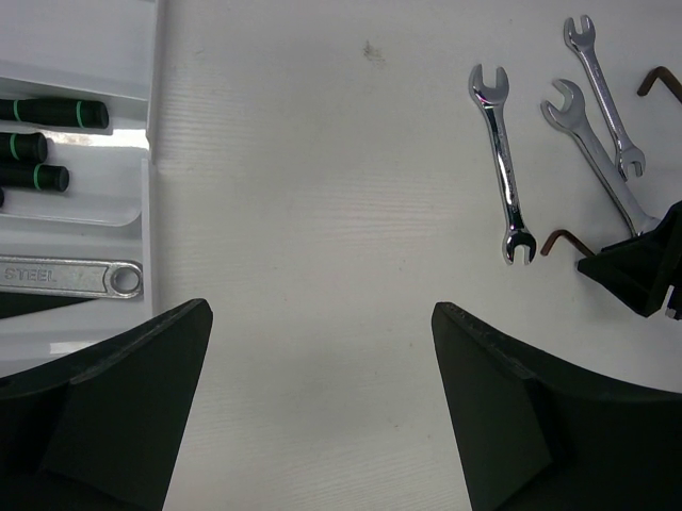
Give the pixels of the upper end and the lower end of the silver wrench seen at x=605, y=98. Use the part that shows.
x=572, y=16 and x=636, y=177
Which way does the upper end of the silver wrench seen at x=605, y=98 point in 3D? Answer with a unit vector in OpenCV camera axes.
x=-0.51, y=-0.84, z=-0.21
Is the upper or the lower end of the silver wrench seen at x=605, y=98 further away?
lower
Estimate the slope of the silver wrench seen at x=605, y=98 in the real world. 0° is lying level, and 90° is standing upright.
1°
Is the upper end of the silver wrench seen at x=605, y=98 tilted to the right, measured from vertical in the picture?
no
